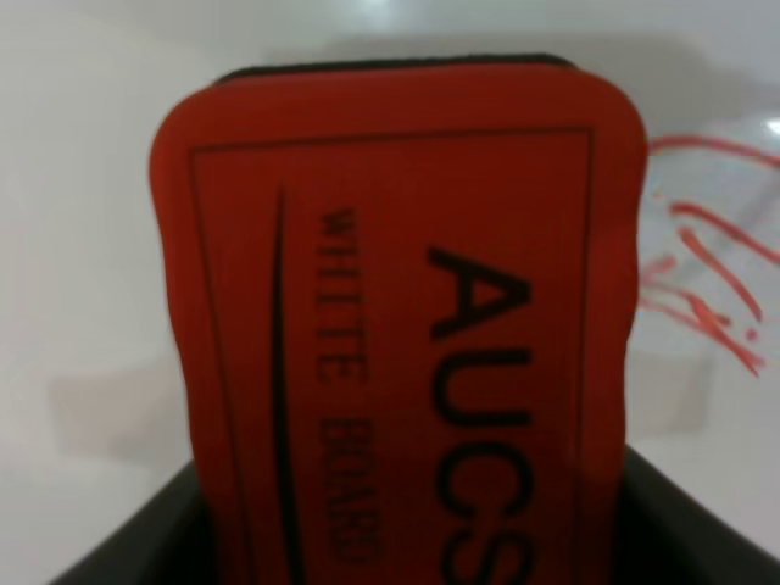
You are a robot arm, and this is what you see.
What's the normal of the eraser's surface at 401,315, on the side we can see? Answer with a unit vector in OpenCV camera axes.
[-0.01, 0.27, -0.96]

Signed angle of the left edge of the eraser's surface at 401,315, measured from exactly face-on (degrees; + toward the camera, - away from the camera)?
0

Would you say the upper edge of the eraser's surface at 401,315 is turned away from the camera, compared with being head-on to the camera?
No.

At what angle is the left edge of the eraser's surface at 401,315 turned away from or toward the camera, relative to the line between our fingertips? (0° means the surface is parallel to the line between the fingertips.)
Away from the camera by 2°.

